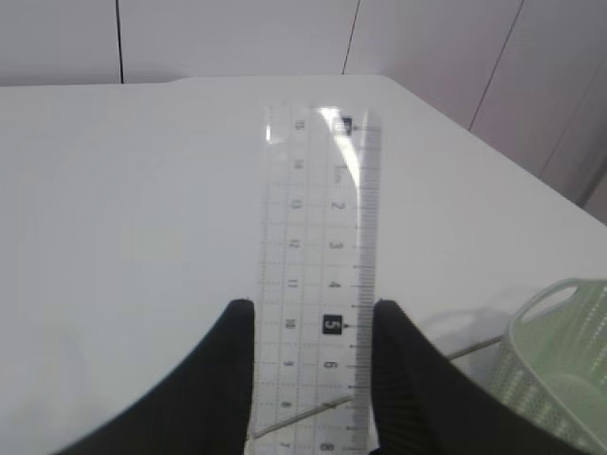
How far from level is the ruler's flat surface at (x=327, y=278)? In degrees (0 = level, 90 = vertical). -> 57°
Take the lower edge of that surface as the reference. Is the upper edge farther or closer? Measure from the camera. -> closer
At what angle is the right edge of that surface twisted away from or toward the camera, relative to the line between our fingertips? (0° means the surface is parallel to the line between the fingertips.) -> 0°
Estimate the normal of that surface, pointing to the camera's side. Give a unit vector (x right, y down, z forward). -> (-0.01, 0.07, -1.00)
